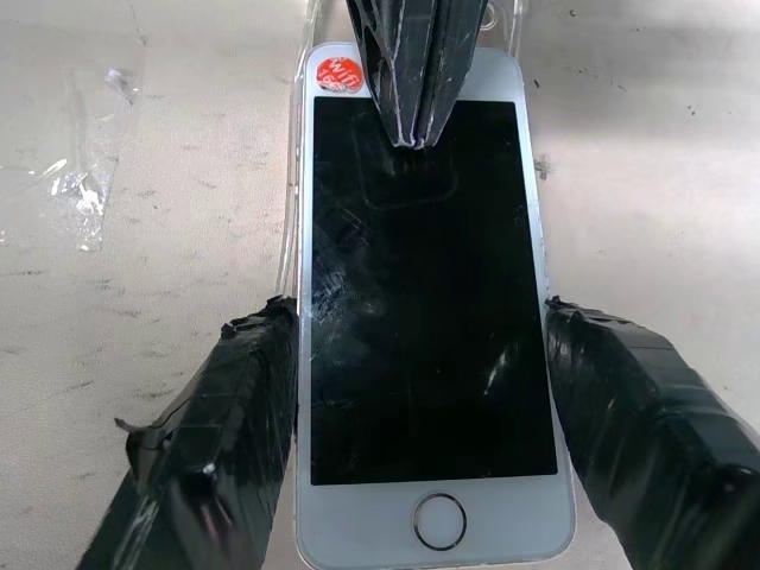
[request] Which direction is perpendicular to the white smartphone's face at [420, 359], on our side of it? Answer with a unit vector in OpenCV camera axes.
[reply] (0.06, -0.29, -0.96)
